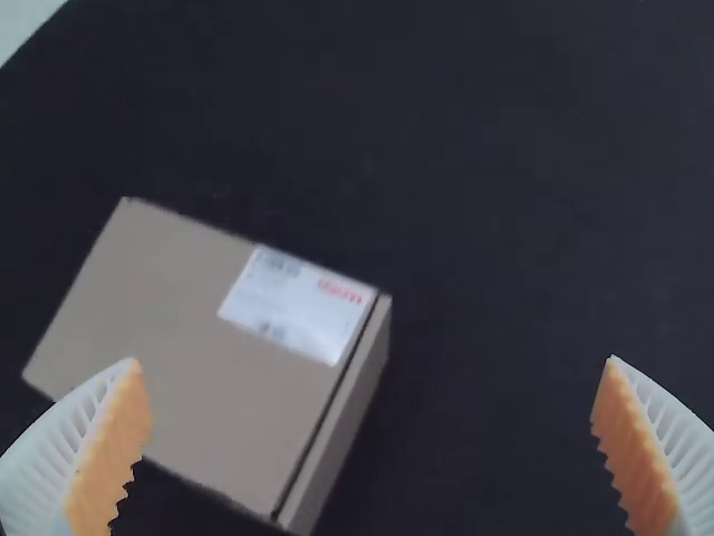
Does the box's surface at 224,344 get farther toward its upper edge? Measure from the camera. Yes
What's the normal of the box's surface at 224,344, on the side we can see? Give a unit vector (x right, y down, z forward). x=-0.05, y=-0.45, z=-0.89
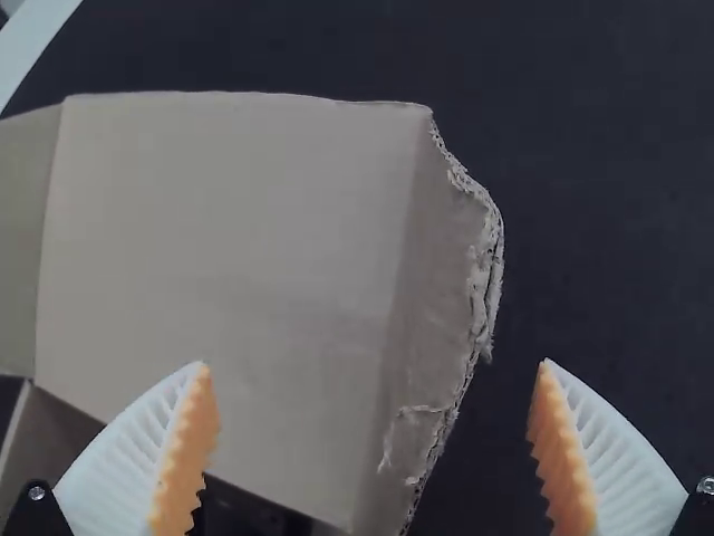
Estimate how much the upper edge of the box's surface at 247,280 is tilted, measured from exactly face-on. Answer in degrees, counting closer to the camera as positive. 1
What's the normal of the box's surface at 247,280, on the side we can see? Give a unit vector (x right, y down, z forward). x=-0.37, y=-0.01, z=-0.93
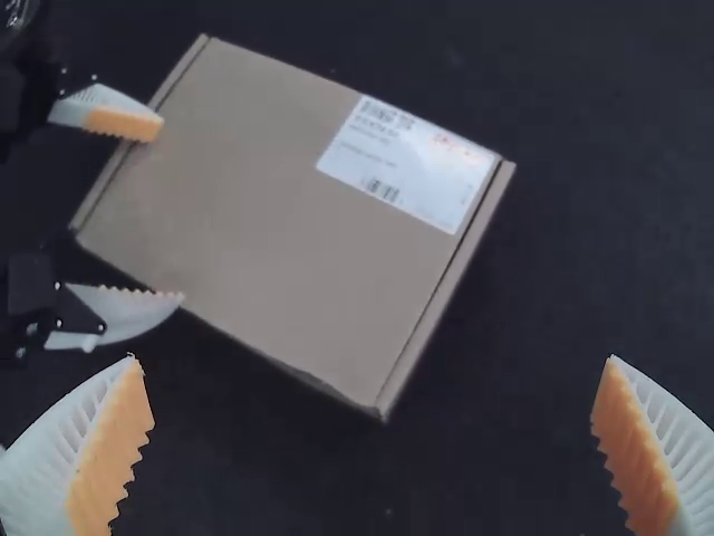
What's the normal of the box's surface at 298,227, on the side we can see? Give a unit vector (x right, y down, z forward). x=-0.11, y=-0.28, z=-0.95
